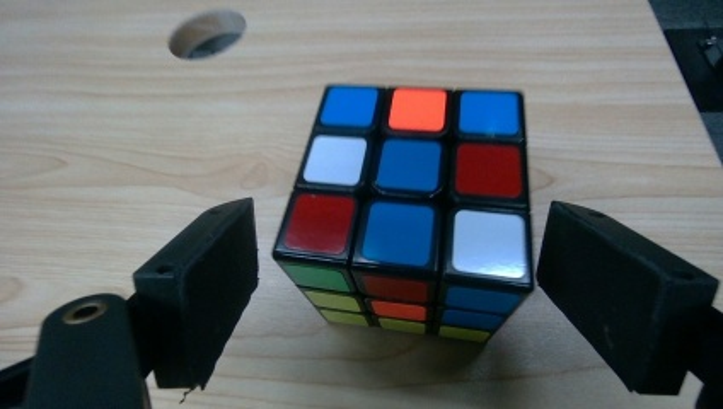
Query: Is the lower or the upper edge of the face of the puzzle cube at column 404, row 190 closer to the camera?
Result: lower
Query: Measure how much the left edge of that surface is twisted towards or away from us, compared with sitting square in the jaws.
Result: away by 8 degrees
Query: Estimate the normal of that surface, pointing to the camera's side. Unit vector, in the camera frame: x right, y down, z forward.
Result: [-0.12, -0.49, -0.86]
